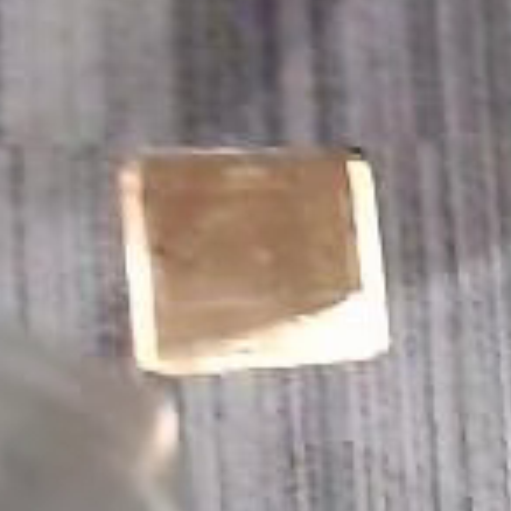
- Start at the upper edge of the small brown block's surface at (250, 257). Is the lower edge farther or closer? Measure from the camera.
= Closer.
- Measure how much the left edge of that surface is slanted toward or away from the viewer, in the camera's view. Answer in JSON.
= {"direction": "away", "degrees": 13}
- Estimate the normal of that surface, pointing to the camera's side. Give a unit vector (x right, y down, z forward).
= x=-0.21, y=-0.21, z=-0.96
